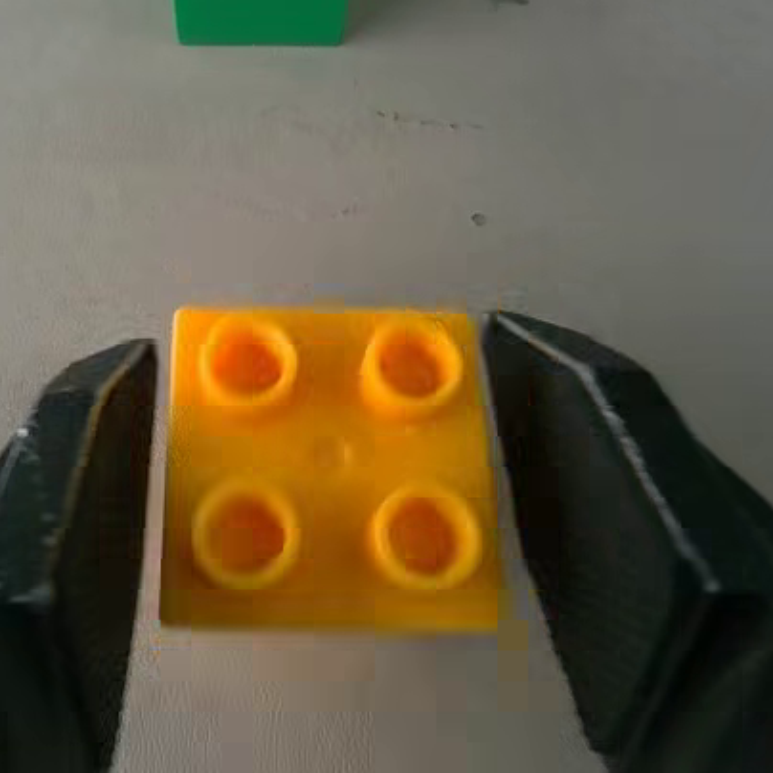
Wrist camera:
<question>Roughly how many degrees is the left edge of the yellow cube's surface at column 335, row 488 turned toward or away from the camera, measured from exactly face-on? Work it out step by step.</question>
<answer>Normal (right, down, forward): x=0.08, y=-0.31, z=-0.95
Result: toward by 1 degree</answer>
